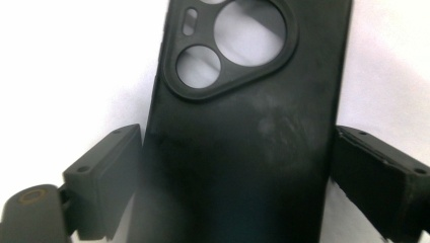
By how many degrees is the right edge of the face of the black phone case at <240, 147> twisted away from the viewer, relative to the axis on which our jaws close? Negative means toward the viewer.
-1

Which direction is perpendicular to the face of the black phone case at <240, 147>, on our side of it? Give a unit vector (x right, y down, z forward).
[-0.01, -0.01, -1.00]

